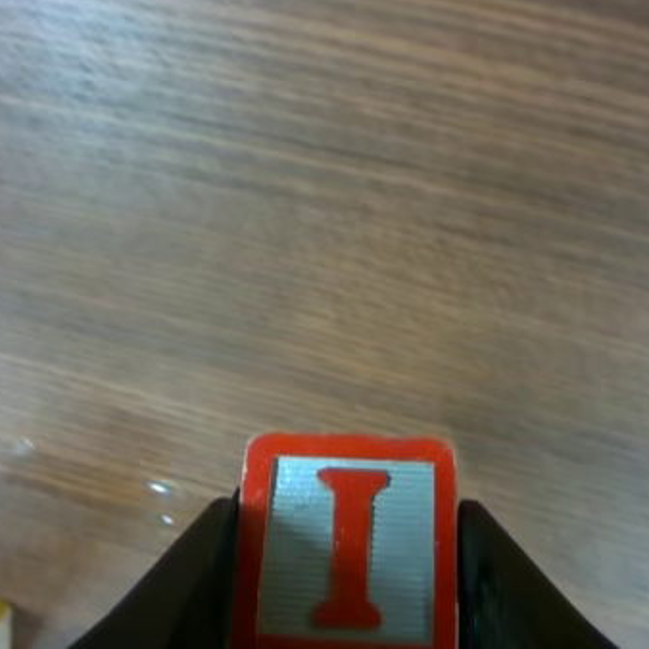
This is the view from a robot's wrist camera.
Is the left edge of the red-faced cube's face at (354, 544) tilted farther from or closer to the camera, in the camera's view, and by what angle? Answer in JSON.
{"direction": "farther", "degrees": 1}

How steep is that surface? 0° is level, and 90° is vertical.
37°.

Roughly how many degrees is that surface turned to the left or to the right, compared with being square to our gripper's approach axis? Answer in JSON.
{"direction": "left", "degrees": 2}

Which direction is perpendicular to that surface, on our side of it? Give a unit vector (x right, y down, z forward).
[-0.07, -0.30, -0.95]

